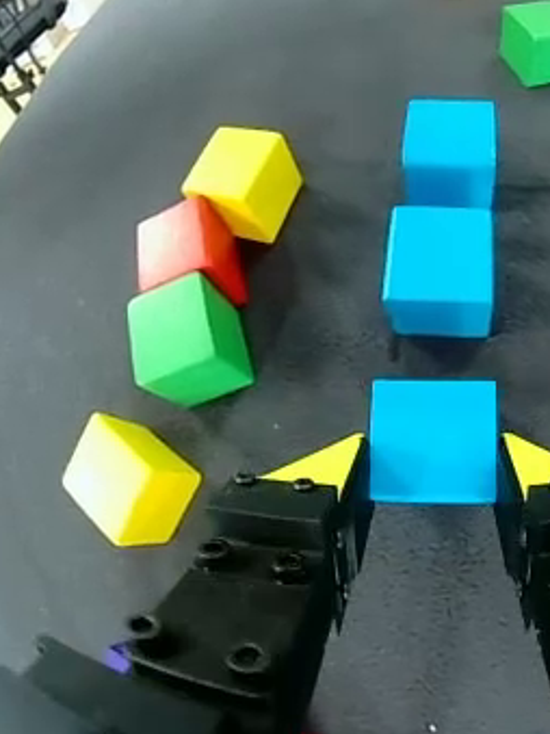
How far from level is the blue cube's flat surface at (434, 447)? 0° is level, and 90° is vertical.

4°

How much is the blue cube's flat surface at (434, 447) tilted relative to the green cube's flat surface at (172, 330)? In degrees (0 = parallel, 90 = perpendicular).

3°

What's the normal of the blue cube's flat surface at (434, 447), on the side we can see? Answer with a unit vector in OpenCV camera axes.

(-0.31, -0.29, -0.91)

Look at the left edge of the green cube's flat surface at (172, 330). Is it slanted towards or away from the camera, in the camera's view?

away

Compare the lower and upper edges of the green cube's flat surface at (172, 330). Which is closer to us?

lower

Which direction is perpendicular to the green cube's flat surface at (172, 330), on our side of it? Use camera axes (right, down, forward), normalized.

(-0.35, -0.27, -0.90)

